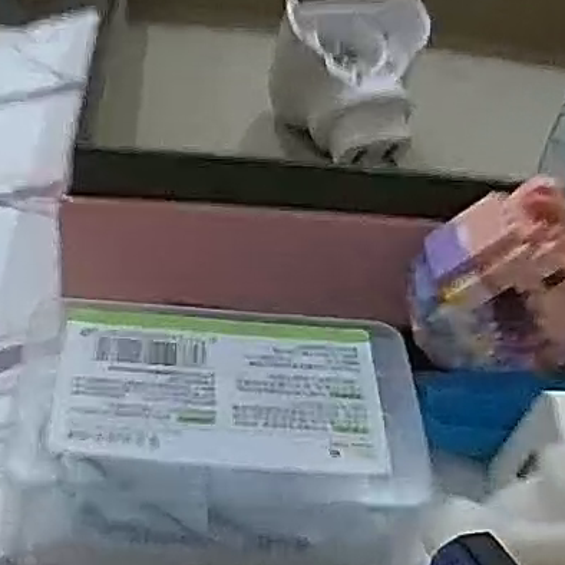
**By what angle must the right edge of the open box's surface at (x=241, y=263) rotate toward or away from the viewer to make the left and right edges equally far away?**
Turn it 3 degrees toward the viewer.

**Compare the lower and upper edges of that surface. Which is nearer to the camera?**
Upper.

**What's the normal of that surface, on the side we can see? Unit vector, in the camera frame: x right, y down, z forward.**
x=0.07, y=0.60, z=-0.79

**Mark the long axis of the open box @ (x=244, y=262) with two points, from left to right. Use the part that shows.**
(x=61, y=249) and (x=427, y=276)

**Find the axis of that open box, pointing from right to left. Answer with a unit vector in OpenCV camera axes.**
x=-0.99, y=-0.07, z=-0.15

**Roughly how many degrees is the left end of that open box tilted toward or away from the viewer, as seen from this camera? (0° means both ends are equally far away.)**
6 degrees toward.

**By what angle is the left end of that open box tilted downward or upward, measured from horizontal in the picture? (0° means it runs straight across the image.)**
4 degrees up.

